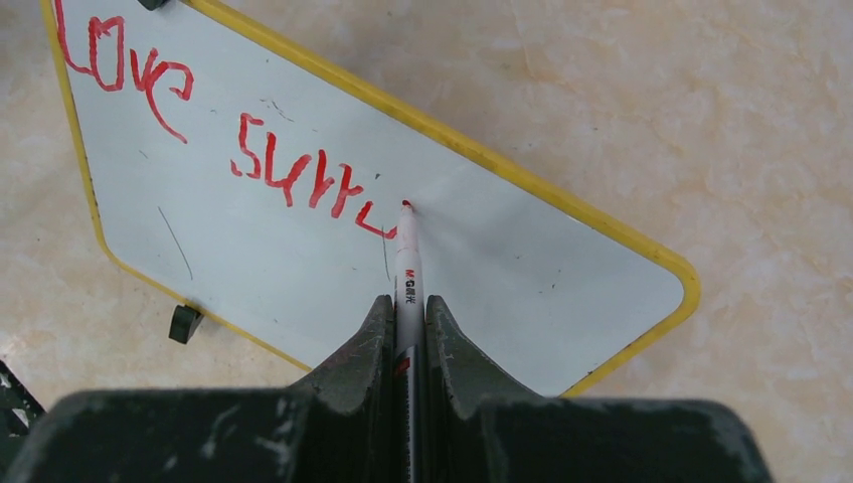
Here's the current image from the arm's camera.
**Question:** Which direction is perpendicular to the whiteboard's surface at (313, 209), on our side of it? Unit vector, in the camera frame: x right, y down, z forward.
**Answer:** [-0.32, 0.60, -0.73]

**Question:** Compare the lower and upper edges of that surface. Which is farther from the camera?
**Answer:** Lower.

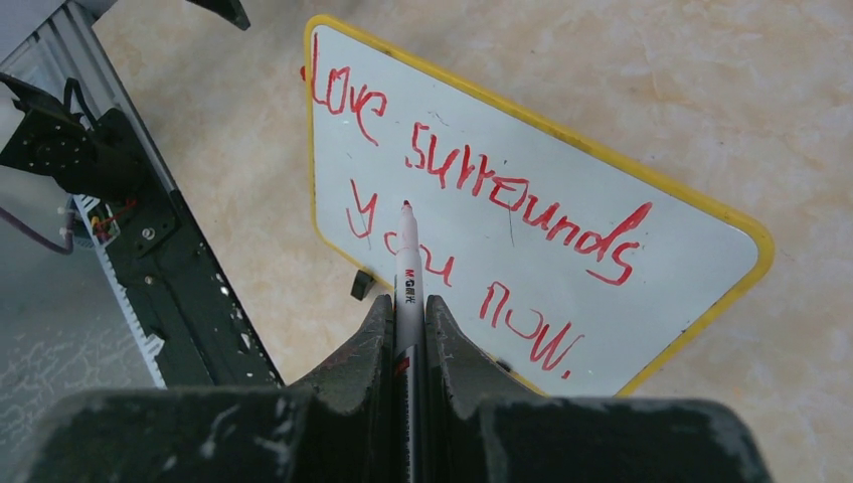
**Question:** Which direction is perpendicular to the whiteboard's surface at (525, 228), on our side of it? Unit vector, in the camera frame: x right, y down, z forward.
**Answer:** [-0.58, 0.52, -0.63]

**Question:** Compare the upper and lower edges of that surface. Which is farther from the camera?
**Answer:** Lower.

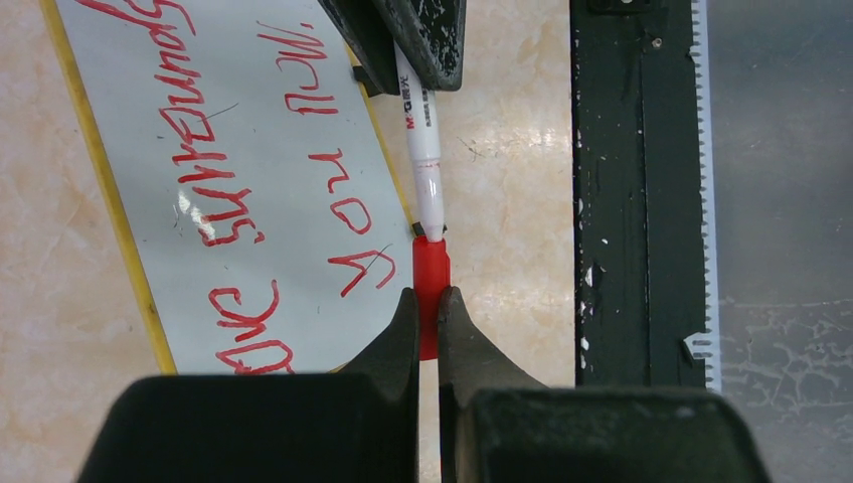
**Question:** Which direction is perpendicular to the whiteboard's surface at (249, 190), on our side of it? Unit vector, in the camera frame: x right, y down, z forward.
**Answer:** [0.72, -0.29, -0.63]

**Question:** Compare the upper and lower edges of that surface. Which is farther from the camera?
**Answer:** Upper.

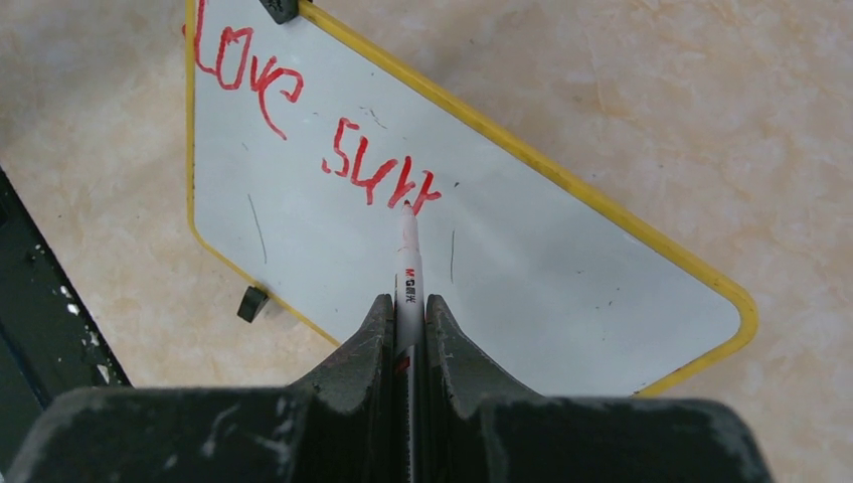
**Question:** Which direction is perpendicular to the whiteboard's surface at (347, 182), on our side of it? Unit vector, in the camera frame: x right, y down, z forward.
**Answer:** [-0.43, 0.53, -0.73]

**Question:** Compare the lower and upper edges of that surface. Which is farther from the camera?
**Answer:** Lower.

